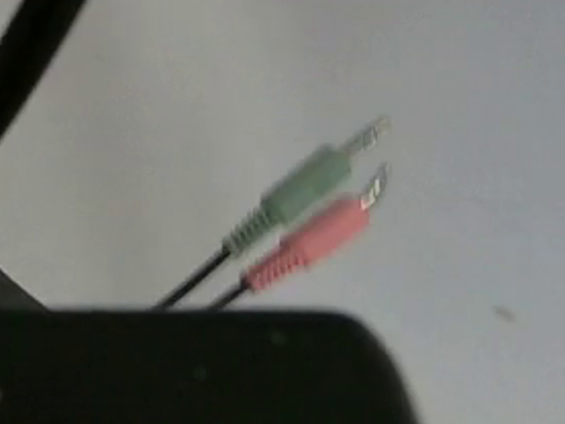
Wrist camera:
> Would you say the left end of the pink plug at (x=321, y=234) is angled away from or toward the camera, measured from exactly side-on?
Toward.
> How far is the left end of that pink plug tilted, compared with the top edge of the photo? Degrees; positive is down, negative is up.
37
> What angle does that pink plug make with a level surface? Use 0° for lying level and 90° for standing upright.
0 degrees.
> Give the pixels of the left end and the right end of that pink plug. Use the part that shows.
(x=249, y=288) and (x=398, y=177)
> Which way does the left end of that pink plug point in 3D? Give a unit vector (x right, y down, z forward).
x=-0.69, y=0.55, z=-0.47
